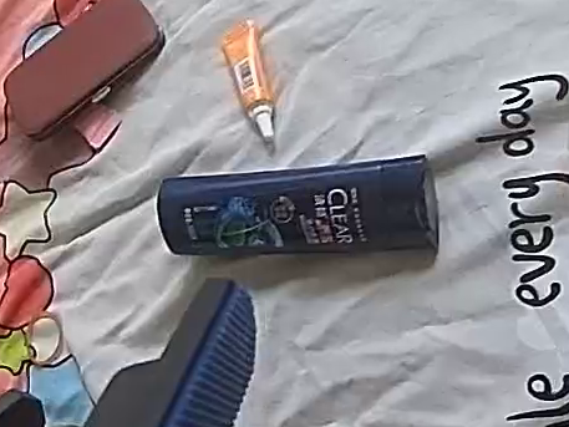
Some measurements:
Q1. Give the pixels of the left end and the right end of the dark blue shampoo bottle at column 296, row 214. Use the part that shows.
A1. column 157, row 218 and column 436, row 207

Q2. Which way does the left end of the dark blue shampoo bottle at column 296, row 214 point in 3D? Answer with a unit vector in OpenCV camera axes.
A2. (-0.93, 0.04, 0.36)

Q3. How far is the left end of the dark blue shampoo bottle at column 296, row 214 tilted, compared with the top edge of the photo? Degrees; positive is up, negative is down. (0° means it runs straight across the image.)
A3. -2

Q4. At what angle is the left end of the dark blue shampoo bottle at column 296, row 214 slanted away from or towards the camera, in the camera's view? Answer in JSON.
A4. {"direction": "away", "degrees": 21}

